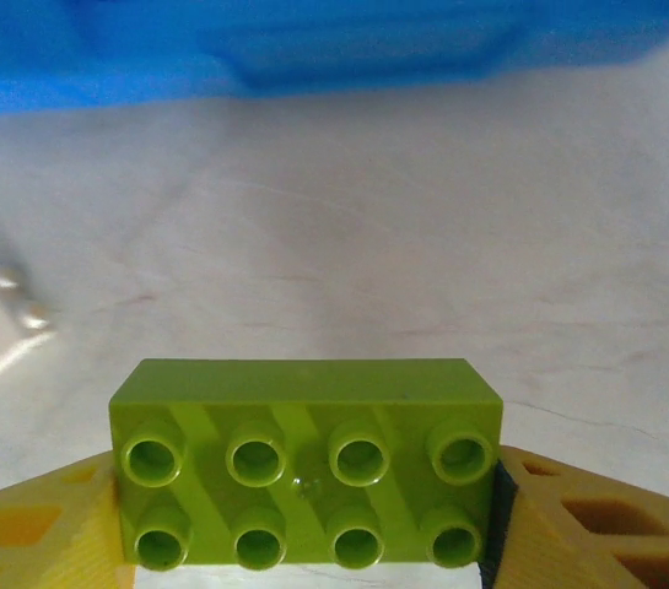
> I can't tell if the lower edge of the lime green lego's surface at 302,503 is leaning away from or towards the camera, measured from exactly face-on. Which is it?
away
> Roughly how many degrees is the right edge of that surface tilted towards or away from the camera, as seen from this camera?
2 deg away
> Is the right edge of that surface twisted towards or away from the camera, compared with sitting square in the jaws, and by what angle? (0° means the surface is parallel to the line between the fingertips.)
2 deg away
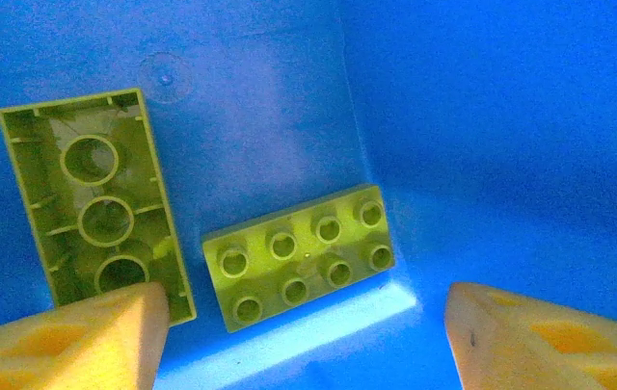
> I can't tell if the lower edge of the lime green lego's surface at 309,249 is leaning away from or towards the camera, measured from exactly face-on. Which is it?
away
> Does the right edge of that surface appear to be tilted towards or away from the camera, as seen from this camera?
away
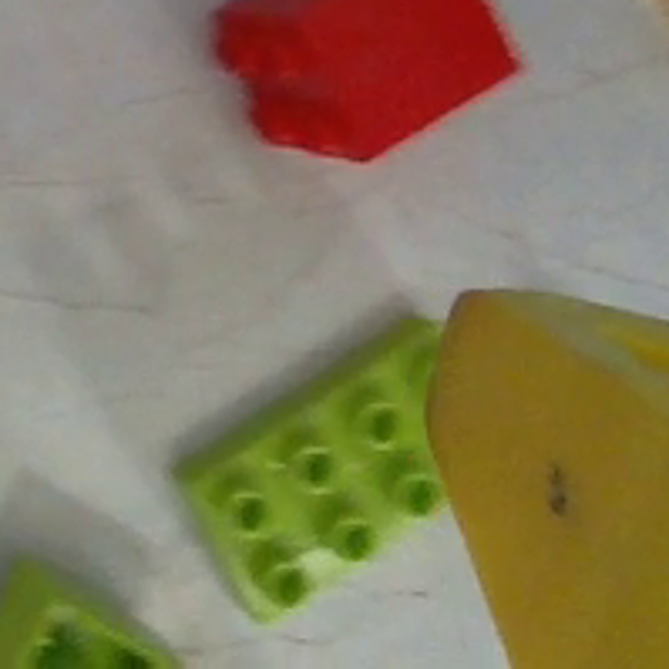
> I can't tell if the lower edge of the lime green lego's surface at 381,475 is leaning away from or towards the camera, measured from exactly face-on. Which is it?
away
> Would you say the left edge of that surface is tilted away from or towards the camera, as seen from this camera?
towards
